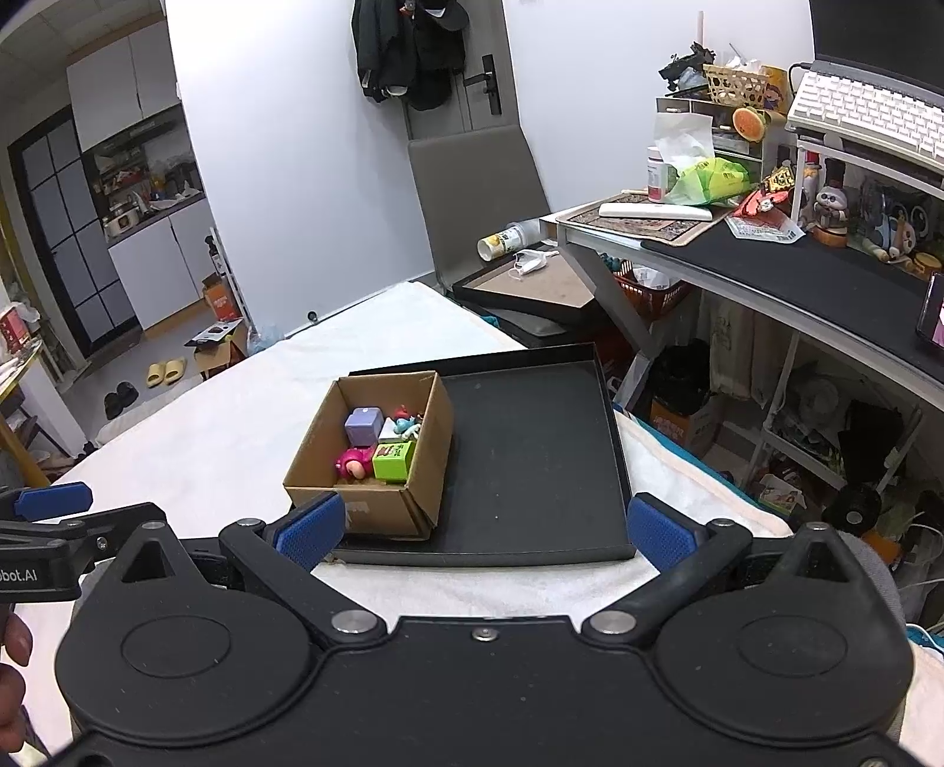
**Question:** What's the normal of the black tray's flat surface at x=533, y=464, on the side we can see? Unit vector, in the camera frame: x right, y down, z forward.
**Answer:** (-0.17, -0.76, -0.63)

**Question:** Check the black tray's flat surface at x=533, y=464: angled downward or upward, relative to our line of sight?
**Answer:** Up.

